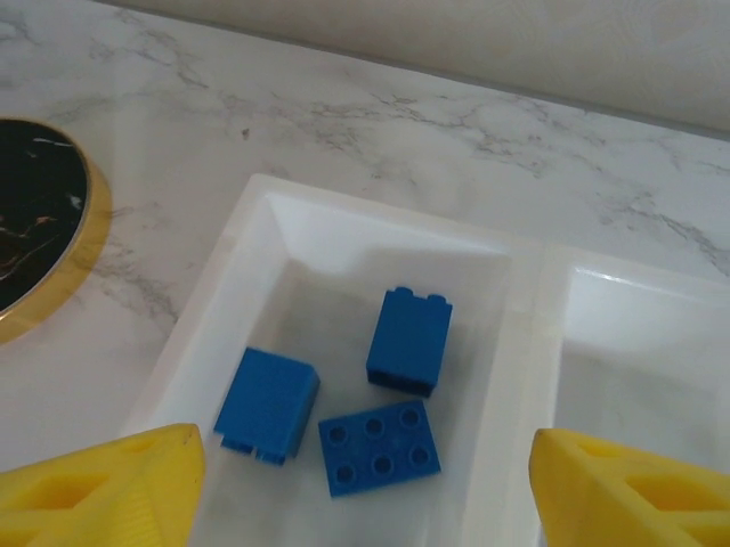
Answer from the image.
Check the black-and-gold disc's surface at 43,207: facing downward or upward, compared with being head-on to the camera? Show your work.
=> Normal (right, down, forward): [-0.03, -0.43, -0.90]
Result: upward
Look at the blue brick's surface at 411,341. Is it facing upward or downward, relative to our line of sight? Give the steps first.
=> Normal (right, down, forward): [-0.06, -0.45, -0.89]
Result: upward
